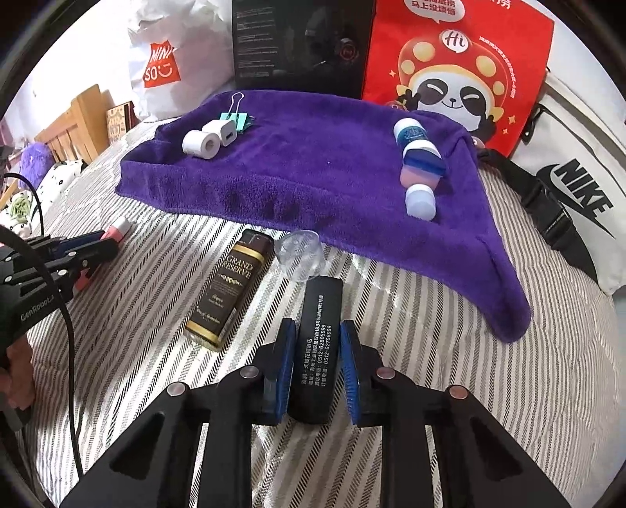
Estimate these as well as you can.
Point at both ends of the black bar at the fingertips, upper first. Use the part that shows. 327,276 and 306,424
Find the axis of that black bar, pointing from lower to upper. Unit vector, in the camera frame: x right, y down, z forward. [0.15, -0.81, 0.57]
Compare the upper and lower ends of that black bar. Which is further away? The upper end
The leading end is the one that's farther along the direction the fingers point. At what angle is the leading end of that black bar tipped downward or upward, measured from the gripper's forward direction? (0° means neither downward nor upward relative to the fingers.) Upward by 43 deg
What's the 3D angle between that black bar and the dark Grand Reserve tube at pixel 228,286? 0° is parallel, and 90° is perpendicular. 13 deg
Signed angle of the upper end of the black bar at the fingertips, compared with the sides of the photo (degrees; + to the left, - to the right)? -8
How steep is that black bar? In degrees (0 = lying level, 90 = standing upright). 2 deg
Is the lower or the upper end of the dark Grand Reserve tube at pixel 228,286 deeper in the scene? The upper end
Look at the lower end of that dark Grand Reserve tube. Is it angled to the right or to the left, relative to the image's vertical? To the left
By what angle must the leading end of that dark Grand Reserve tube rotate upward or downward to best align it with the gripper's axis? Turn it downward by 41 deg
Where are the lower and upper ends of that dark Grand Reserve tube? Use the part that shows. 196,342 and 262,231
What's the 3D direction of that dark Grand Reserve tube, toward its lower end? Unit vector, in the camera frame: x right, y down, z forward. [-0.36, 0.75, -0.55]
